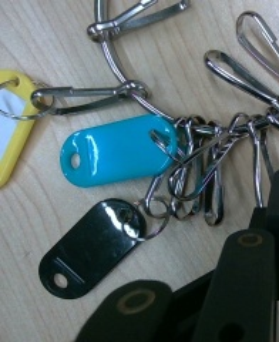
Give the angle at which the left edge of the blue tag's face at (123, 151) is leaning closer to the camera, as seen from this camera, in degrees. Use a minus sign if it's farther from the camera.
-33

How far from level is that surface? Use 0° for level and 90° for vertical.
5°

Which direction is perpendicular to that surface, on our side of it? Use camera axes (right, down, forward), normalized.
[-0.51, 0.08, -0.86]

